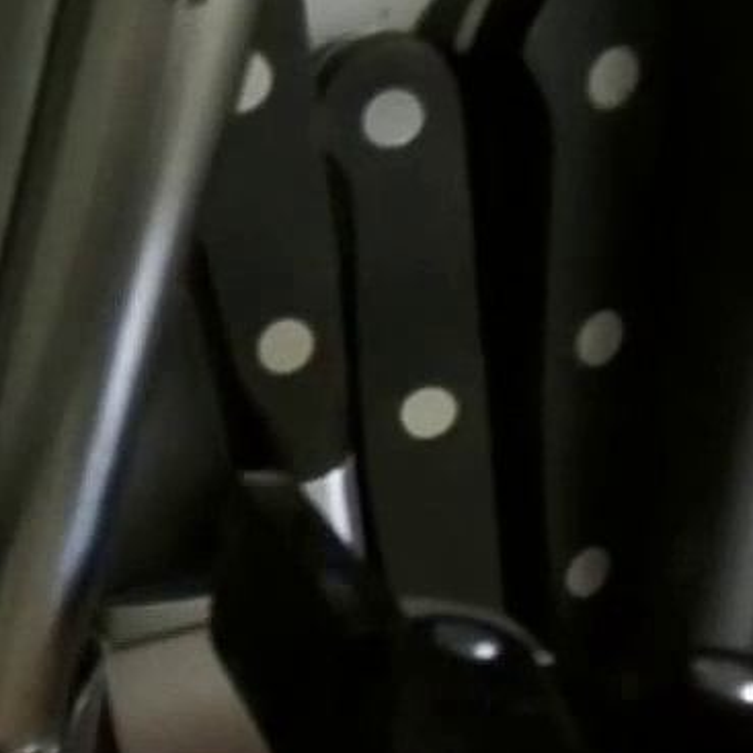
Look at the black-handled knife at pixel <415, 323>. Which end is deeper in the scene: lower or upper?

lower

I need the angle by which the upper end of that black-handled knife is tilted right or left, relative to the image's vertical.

6° left

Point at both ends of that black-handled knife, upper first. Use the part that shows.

<383, 33> and <447, 612>

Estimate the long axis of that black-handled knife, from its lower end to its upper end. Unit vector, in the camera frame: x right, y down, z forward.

(-0.11, -0.93, -0.35)

